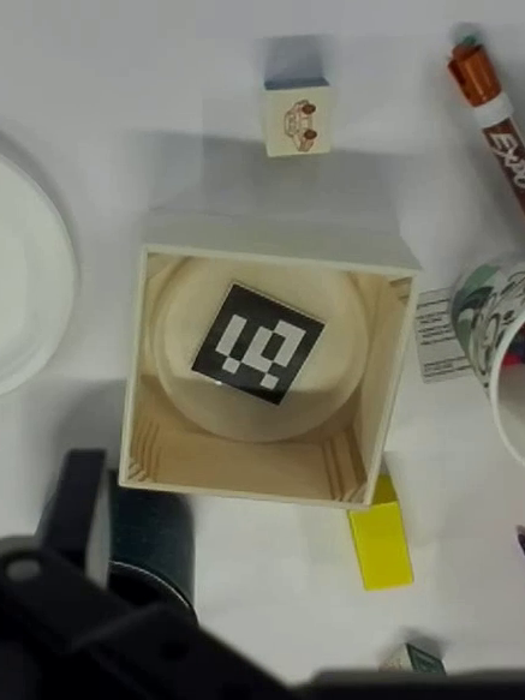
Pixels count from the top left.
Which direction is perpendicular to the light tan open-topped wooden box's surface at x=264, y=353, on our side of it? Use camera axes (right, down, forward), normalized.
(0.05, 0.42, -0.90)

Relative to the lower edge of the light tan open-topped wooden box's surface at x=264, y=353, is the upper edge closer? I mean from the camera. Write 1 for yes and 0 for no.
1

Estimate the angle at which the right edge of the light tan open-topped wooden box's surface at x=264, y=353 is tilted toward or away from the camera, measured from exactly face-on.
4 degrees away

